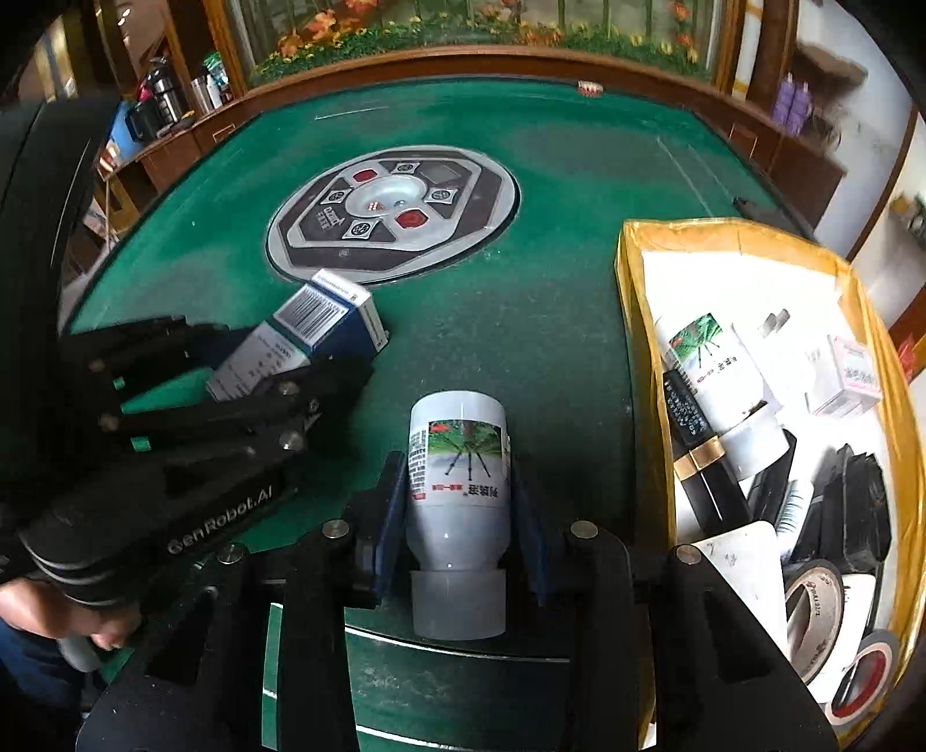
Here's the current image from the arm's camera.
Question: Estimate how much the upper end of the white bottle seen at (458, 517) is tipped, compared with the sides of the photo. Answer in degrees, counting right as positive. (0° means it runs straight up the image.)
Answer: -1

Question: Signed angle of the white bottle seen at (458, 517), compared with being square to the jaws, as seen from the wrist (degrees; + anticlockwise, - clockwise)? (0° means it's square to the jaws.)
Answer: 1

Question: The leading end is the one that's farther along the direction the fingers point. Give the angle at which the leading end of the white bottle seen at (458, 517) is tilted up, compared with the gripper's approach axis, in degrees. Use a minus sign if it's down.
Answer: 52

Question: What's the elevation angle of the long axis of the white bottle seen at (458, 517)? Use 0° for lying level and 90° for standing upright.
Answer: 6 deg

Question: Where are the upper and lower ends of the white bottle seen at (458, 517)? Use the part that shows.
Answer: (457, 391) and (460, 640)

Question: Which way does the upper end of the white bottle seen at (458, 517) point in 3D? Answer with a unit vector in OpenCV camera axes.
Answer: [-0.01, -0.91, 0.41]

